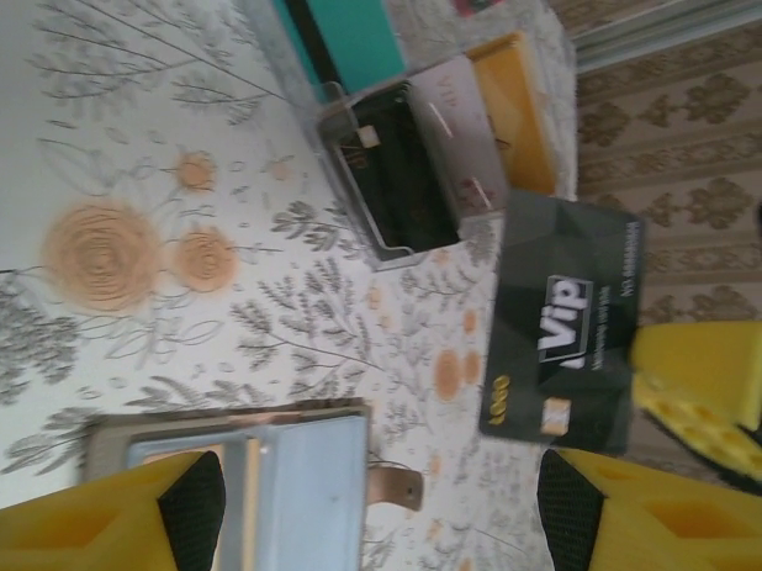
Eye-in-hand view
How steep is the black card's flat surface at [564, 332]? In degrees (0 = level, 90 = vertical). 45 degrees
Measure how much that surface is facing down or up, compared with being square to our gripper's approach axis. 32 degrees up
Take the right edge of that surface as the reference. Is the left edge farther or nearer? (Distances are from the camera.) Nearer
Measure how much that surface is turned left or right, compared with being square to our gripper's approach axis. 9 degrees right
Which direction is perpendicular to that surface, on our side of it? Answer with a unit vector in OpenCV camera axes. [0.13, -0.13, -0.98]
